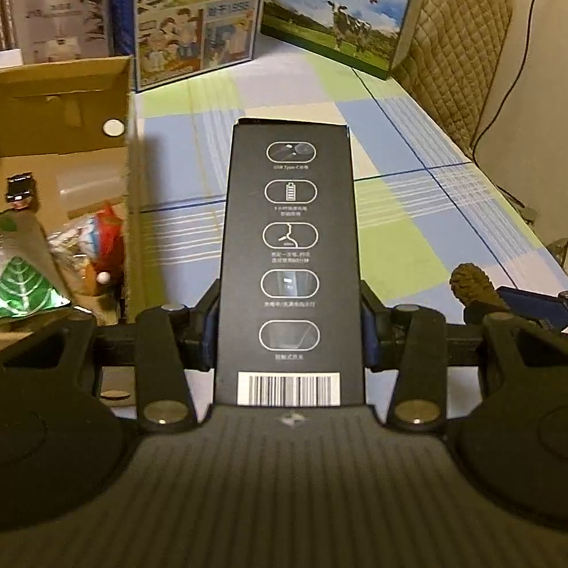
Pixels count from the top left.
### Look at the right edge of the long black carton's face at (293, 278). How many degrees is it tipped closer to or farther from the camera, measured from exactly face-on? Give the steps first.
Normal (right, down, forward): [0.07, -0.36, -0.93]
Result: Farther by 6°

